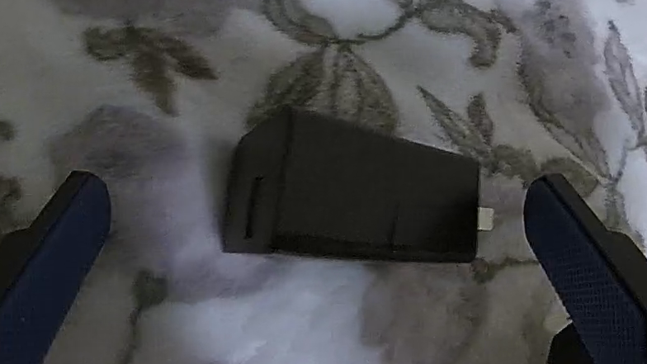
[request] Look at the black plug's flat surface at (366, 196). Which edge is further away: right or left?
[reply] The right edge
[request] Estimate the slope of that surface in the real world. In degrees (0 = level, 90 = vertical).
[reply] 8 deg
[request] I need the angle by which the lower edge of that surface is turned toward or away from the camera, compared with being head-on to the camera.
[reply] 6 deg toward the camera
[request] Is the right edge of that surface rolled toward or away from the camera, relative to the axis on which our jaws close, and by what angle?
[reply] 26 deg away from the camera
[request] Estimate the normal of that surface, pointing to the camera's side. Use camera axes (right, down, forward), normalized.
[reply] x=0.47, y=-0.10, z=-0.87
